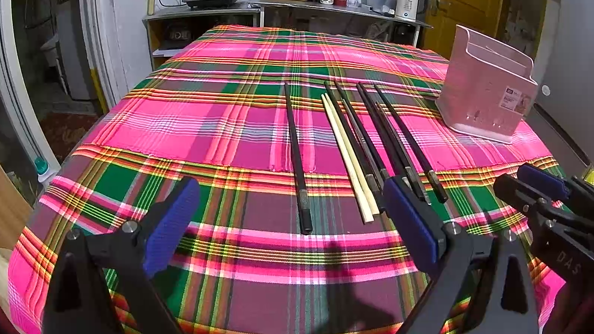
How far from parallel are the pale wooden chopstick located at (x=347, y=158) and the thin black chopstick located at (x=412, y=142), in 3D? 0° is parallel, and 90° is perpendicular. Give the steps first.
Ends: upper (x=322, y=94); lower (x=369, y=222)
Axis, lower to upper (right, down, forward): x=-0.09, y=-0.72, z=0.68
Other ends: upper (x=374, y=84); lower (x=445, y=202)
Other axis, lower to upper: x=-0.03, y=-0.72, z=0.69
Result: 4°
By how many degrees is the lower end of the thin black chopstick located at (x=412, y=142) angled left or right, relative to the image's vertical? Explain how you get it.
Ends: lower (x=445, y=202); upper (x=374, y=84)
Result: right by 31°
